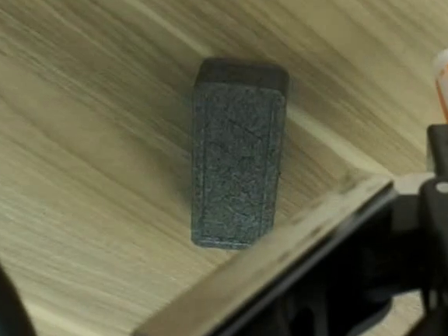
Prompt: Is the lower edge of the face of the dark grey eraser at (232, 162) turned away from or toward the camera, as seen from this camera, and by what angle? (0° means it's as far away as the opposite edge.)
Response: away from the camera by 38°

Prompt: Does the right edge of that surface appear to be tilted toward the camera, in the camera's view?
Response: yes

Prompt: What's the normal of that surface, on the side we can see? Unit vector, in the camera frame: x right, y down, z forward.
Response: (-0.17, 0.62, -0.77)

